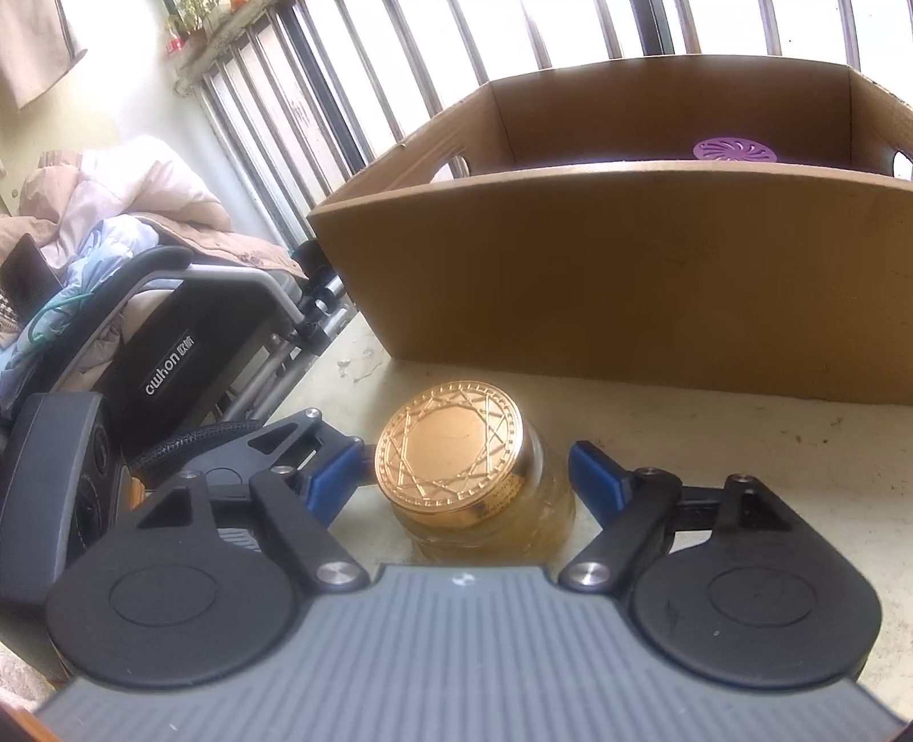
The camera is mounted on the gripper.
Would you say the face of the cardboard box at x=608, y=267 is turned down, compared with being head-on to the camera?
Yep
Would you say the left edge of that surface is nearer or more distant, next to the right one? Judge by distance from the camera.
More distant
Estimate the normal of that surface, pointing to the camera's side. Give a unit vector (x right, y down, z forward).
(-0.40, 0.74, -0.54)
